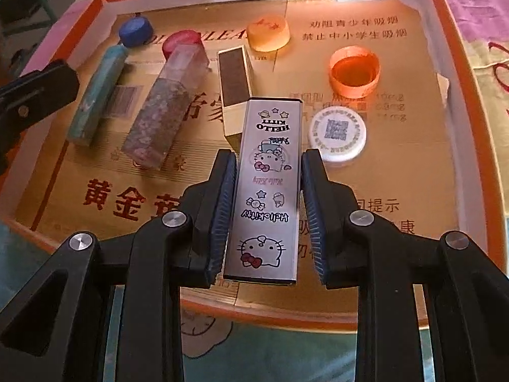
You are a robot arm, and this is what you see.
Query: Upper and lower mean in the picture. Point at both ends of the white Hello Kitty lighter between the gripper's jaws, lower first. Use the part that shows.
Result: (x=261, y=282) and (x=273, y=97)
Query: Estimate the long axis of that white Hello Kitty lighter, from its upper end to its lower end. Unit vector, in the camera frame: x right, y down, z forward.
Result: x=-0.08, y=0.95, z=-0.31
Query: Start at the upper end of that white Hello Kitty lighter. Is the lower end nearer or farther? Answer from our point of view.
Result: Nearer.
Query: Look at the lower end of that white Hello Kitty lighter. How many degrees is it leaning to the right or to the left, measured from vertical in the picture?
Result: 4° to the left.
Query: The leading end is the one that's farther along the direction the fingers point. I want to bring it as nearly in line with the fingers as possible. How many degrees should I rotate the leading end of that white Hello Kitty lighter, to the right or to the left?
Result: Turn it 4° to the left.
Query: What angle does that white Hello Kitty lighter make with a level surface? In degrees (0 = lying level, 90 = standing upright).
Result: 2°.
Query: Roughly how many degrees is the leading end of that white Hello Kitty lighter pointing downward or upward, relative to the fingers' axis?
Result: 36° upward.
